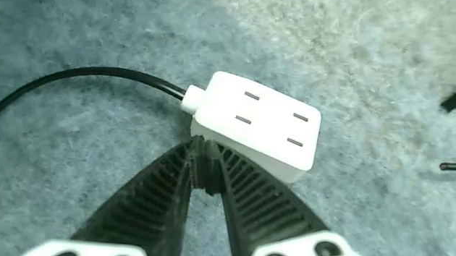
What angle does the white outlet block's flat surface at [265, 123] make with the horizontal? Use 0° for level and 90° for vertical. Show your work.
Normal (right, down, forward): (0.05, -0.12, -0.99)
Up: (0.01, 0.12, -0.99)
Result: 14 degrees

